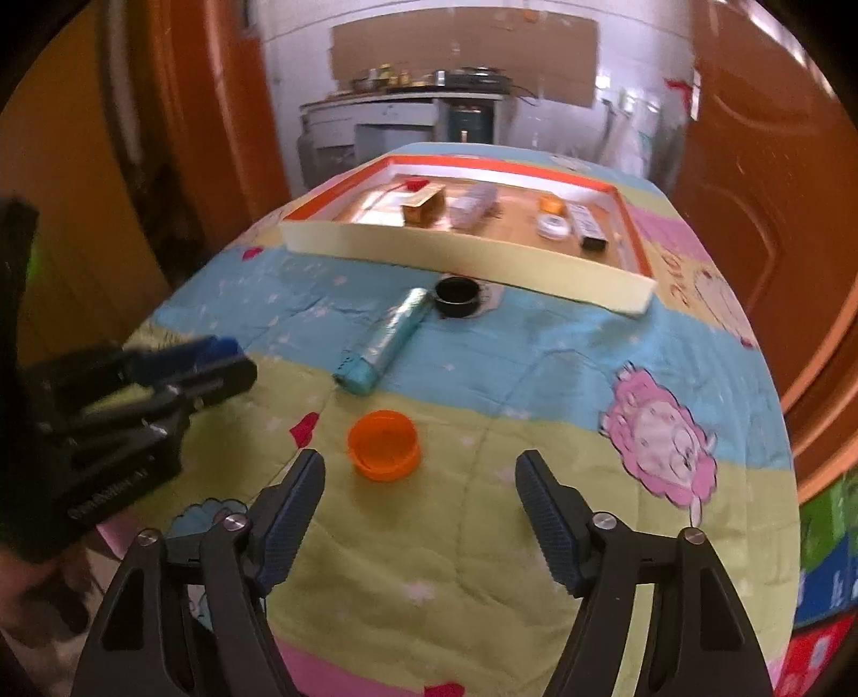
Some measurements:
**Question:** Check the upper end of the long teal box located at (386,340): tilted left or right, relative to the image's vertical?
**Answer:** right

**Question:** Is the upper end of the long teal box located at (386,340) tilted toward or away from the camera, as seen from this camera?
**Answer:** away

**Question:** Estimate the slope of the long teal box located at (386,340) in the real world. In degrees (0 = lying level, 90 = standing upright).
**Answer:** 0°

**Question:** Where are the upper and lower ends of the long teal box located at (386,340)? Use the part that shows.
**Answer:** (428,288) and (346,392)

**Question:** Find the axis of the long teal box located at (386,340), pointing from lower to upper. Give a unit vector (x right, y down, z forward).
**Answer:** [0.43, -0.65, 0.62]

